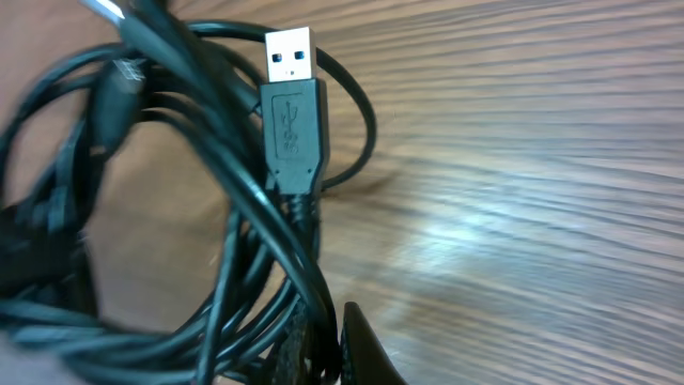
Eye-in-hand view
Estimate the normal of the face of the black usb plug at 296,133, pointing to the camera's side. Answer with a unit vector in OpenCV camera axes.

[-0.19, 0.05, -0.98]

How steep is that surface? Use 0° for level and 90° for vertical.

18 deg

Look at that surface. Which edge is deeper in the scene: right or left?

the left edge

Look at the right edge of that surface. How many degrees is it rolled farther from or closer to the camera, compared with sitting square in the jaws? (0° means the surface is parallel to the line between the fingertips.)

closer to the camera by 11 deg

